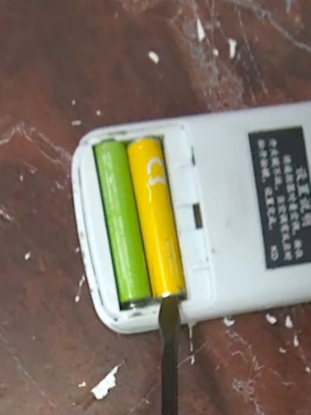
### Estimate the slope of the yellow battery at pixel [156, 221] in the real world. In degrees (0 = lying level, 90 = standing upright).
1°

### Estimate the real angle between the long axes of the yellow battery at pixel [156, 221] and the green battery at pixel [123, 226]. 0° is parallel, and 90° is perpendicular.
2°

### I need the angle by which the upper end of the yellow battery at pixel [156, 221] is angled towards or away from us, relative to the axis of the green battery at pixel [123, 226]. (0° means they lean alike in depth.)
Towards by 1°

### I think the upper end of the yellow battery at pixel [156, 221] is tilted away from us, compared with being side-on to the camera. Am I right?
Yes

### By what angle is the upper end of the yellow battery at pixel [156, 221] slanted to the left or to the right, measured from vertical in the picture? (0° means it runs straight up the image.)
Left by 11°

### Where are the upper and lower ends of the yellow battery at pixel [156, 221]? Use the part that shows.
[140, 139] and [171, 295]

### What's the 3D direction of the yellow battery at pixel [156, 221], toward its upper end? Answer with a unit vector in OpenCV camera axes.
(-0.21, -0.93, 0.32)

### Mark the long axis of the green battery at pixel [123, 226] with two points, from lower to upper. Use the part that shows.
[136, 304] and [108, 140]

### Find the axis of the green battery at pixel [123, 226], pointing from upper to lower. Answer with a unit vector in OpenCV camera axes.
(0.18, 0.93, -0.33)

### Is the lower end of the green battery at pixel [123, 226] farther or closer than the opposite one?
Closer

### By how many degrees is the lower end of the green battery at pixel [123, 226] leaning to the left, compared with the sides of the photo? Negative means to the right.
-10

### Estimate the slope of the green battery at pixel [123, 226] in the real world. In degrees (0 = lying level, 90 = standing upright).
0°

